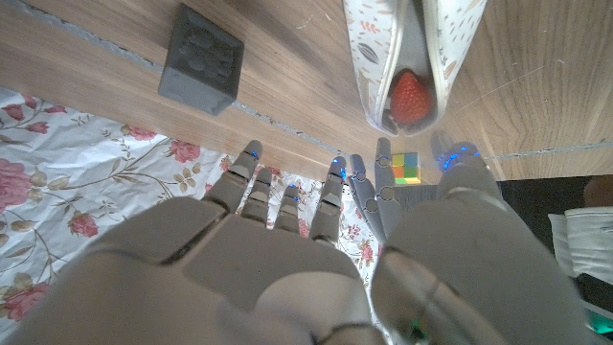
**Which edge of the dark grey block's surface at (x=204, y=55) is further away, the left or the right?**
right

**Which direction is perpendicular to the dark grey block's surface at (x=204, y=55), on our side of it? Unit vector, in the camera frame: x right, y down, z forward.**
(0.65, -0.06, -0.76)

